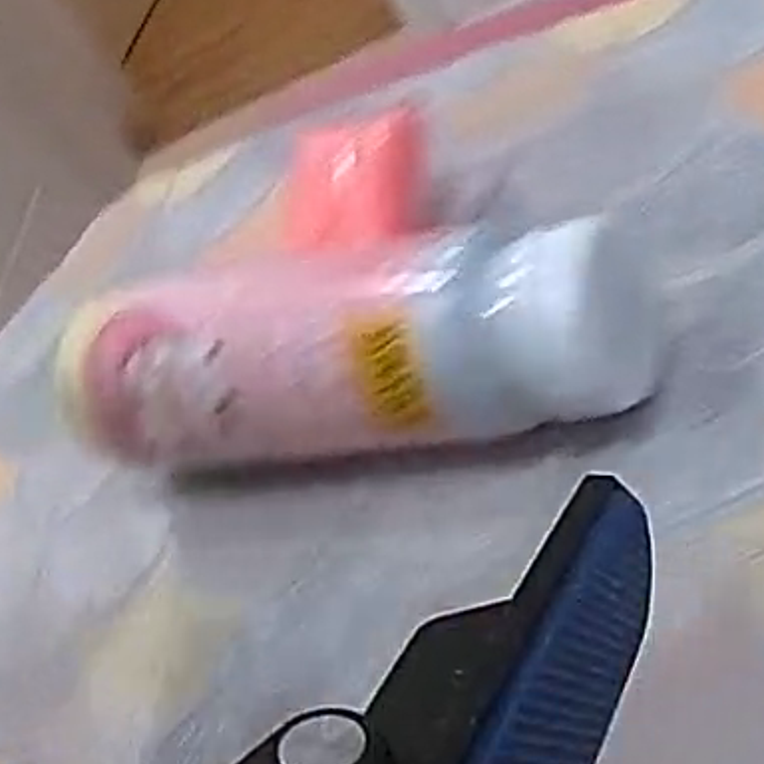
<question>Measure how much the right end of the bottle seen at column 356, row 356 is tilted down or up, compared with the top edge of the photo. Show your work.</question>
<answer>Ends: right column 660, row 314; left column 57, row 395
Result: 8° up</answer>
